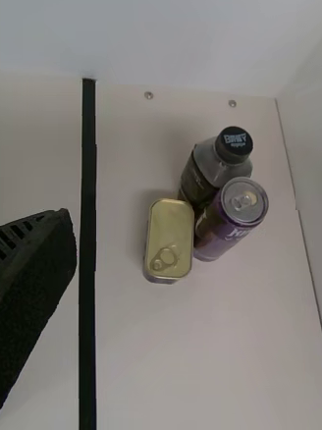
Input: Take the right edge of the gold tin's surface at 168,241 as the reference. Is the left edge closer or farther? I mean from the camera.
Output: closer
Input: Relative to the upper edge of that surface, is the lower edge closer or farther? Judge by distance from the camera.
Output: closer
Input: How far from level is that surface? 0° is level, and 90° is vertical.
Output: 2 degrees
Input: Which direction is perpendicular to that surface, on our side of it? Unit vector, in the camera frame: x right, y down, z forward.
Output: x=0.14, y=-0.32, z=-0.94
